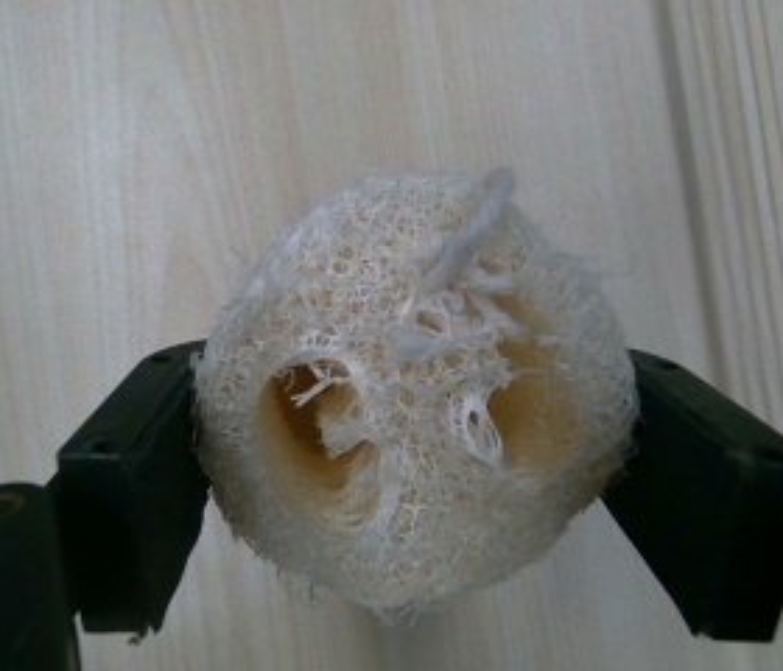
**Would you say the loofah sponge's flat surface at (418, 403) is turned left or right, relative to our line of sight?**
Right.

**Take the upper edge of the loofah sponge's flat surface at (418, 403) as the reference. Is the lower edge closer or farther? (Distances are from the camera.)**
Farther.

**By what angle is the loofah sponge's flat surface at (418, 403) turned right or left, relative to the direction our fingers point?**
1° right.

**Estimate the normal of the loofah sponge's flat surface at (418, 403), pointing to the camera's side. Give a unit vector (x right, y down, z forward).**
x=0.10, y=0.18, z=-0.98

